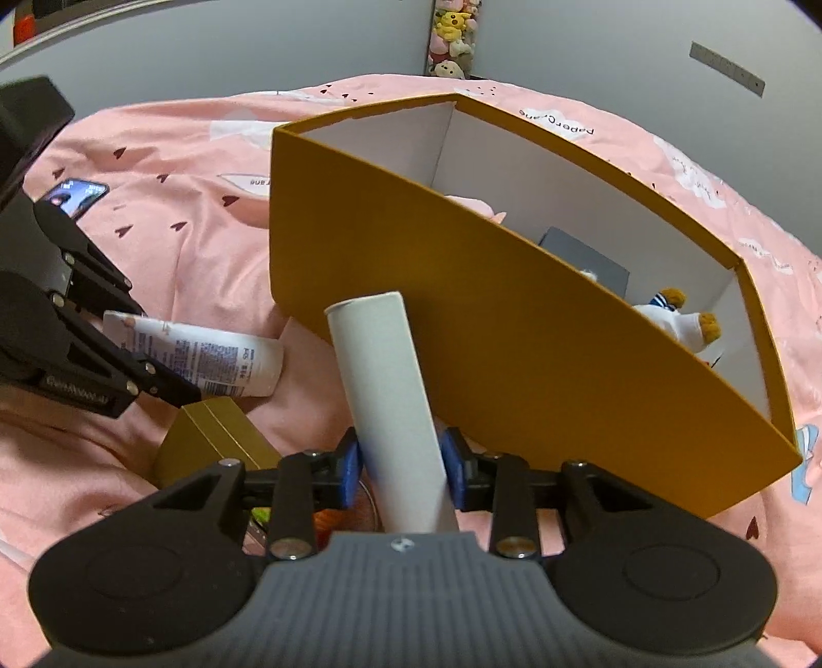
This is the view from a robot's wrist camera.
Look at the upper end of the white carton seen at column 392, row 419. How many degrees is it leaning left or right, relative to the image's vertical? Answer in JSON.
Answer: {"direction": "left", "degrees": 14}
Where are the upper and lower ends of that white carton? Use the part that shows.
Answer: column 363, row 296 and column 423, row 540
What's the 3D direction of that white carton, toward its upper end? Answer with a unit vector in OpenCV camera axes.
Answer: (-0.23, -0.97, 0.07)
